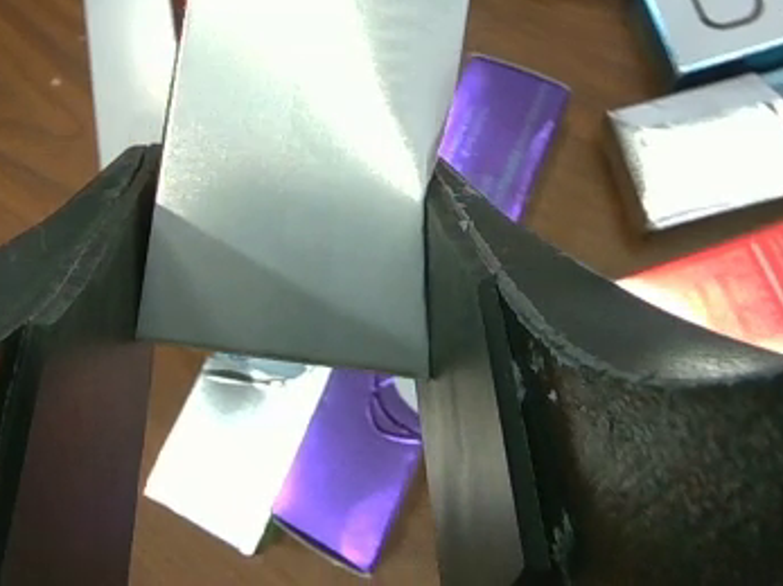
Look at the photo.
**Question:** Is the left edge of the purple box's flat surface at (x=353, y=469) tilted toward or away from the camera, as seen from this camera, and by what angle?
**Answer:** away by 12 degrees

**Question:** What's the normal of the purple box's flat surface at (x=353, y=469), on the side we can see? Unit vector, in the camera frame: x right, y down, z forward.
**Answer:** [-0.17, -0.12, -0.98]

